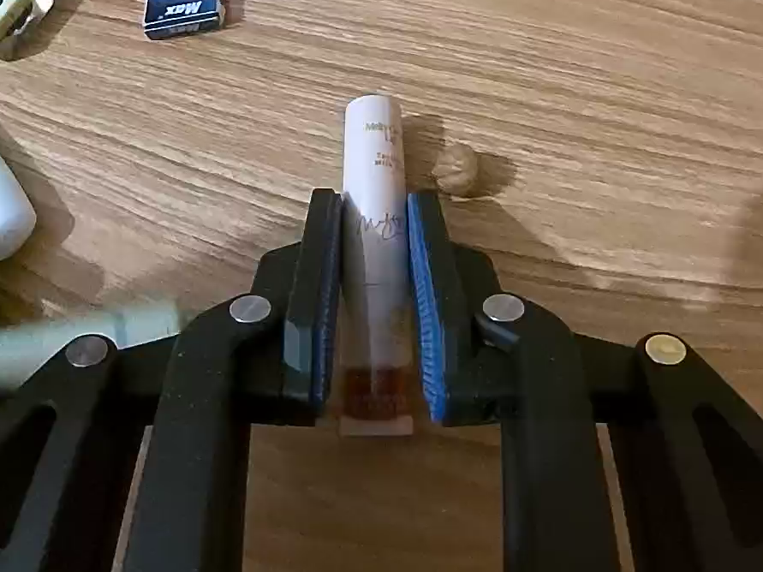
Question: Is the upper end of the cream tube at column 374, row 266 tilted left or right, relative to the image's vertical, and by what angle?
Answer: Left by 2°.

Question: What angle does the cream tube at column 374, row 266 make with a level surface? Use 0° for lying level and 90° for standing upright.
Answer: 0°.

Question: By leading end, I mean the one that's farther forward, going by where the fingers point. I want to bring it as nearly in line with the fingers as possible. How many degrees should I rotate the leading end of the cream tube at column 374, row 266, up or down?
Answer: Turn it down by 37°.

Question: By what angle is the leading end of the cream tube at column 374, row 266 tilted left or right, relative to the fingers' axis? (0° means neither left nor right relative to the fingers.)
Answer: Left by 2°.

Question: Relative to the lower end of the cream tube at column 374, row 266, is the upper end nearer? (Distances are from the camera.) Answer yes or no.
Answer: No.

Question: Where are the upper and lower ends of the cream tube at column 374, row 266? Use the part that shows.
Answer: column 368, row 94 and column 380, row 436

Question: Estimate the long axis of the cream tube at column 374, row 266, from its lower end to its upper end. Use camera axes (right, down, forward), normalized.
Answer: (-0.04, -0.96, 0.27)

